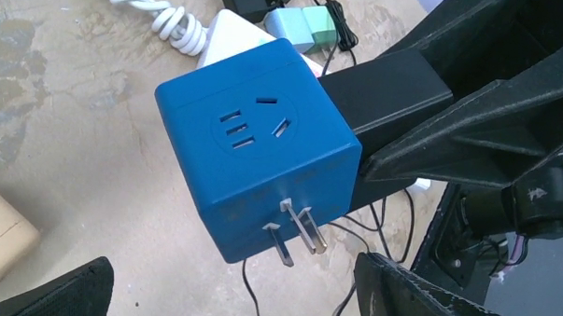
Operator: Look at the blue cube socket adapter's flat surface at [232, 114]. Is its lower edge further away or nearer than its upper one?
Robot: nearer
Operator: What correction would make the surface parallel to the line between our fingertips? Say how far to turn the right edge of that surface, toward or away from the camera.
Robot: turn it away from the camera by 4°
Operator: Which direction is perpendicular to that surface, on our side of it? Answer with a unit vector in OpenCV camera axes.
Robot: [-0.02, -0.53, -0.85]
